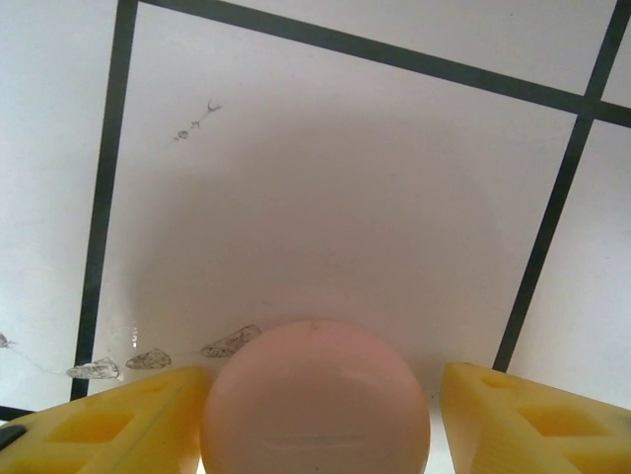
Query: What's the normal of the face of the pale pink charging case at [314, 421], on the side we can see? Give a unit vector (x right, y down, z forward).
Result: (0.02, 0.18, -0.98)
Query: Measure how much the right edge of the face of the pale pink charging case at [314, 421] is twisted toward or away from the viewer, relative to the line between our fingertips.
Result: Away from the viewer by 2°
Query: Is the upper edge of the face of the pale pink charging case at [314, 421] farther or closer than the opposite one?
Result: Closer
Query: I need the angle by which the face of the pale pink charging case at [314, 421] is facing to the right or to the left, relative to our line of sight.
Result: To the right by 1°
